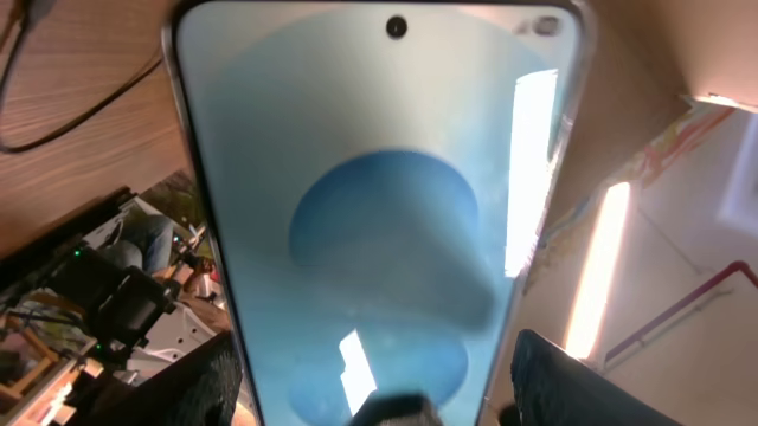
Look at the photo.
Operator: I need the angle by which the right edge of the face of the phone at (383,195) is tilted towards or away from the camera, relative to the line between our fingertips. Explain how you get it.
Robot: Normal (right, down, forward): x=0.06, y=0.46, z=-0.88
Line between the fingertips: x=1.00, y=0.01, z=0.00
Result: Away by 3°.
